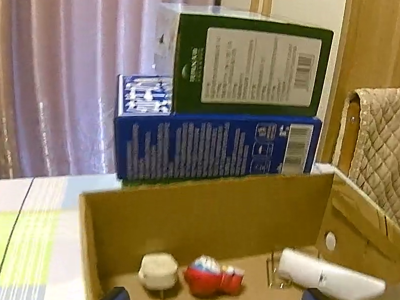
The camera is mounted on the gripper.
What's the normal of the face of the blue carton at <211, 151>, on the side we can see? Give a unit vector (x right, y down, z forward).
(0.20, 0.41, -0.89)
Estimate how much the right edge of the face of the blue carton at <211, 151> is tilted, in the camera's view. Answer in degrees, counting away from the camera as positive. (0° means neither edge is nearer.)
14
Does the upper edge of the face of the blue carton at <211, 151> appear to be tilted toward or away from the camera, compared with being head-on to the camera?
toward
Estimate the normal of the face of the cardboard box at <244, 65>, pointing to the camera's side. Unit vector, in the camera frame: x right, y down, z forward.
(0.20, 0.43, -0.88)
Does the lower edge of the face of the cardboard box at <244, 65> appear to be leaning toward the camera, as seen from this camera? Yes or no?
no
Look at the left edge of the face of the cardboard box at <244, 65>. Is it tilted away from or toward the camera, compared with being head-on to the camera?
toward
